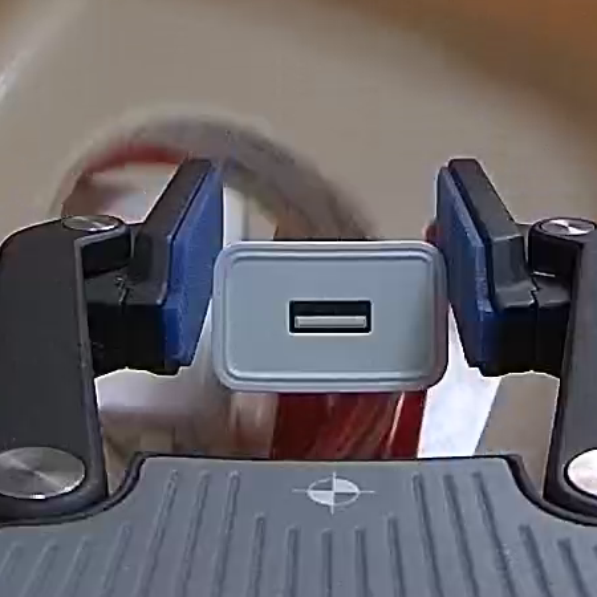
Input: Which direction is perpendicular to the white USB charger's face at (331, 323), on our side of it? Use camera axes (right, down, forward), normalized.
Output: [-0.05, -0.03, -1.00]
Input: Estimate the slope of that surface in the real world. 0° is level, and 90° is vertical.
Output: 22°
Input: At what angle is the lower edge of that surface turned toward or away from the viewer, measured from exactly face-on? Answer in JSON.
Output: {"direction": "toward", "degrees": 1}
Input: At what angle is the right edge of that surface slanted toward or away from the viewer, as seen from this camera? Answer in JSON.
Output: {"direction": "toward", "degrees": 1}
